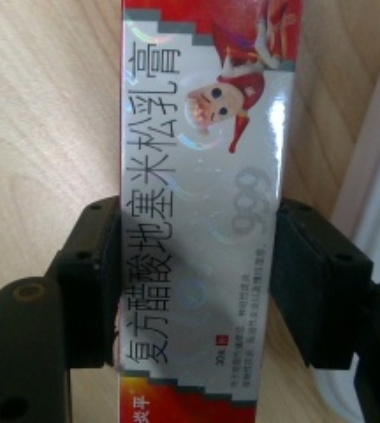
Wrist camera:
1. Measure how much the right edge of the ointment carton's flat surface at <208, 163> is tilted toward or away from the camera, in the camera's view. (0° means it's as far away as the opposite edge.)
away by 4°
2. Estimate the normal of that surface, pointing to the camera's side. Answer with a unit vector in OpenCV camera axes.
x=0.02, y=0.21, z=-0.98
